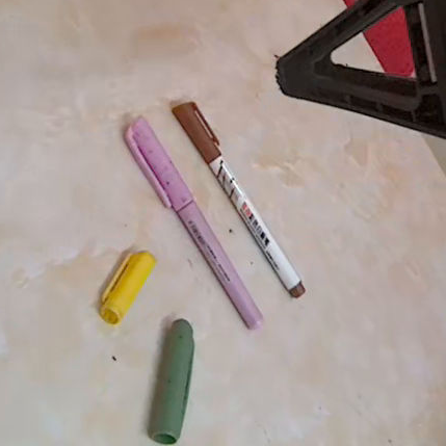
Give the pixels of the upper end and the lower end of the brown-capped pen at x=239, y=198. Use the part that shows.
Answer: x=179, y=102 and x=299, y=296
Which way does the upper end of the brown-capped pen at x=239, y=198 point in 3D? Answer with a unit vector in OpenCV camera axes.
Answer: [-0.55, -0.83, -0.05]
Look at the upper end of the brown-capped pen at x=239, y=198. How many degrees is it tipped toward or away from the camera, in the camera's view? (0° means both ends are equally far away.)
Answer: 2° toward.
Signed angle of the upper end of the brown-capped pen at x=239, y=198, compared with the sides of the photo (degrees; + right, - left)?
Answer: -32
